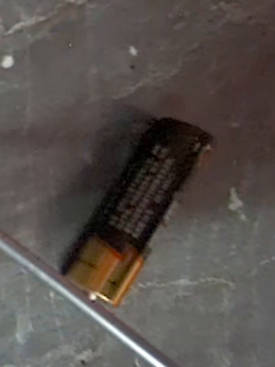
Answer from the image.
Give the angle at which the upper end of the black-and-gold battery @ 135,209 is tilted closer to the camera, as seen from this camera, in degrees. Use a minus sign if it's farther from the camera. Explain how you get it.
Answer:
Ends: upper 183,121; lower 88,294
Axis, lower to upper (right, down, forward): x=0.43, y=-0.89, z=0.16
Result: -8
